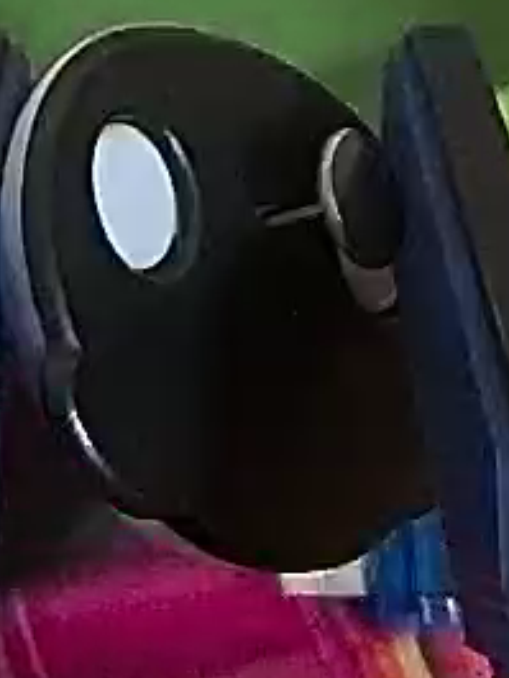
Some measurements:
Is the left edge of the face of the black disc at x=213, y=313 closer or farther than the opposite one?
Closer
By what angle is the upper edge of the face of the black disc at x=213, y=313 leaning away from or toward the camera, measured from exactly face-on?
Away from the camera by 4 degrees
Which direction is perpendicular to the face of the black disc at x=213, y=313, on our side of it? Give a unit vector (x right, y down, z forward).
x=0.60, y=-0.05, z=-0.80
